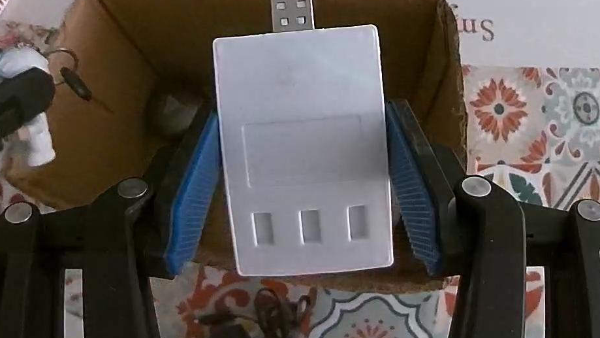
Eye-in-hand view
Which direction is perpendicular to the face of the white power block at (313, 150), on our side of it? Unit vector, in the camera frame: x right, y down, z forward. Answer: (-0.06, 0.22, -0.97)
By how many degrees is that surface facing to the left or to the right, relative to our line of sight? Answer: to the left by 1°
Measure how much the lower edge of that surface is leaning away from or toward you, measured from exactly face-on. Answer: away from me by 10°
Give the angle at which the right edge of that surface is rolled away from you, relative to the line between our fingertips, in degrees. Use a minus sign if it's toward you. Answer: -3
